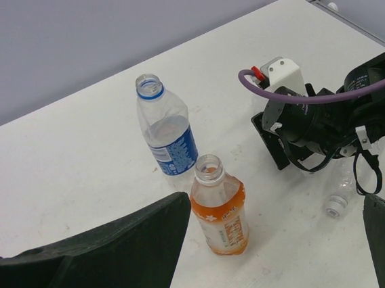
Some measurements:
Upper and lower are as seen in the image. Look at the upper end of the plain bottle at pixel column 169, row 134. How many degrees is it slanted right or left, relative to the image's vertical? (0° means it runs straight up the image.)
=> 18 degrees left
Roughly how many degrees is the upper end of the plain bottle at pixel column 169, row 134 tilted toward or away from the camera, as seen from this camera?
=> 44 degrees toward
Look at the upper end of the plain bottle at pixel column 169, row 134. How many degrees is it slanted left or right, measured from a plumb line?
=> 4 degrees right
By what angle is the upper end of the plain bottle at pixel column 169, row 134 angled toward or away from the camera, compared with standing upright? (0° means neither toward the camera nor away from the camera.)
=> 7 degrees away
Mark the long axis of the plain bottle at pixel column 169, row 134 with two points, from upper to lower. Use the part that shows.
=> column 149, row 73 and column 187, row 191
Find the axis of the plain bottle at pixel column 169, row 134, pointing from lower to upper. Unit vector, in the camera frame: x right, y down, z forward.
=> (-0.16, -0.69, -0.70)
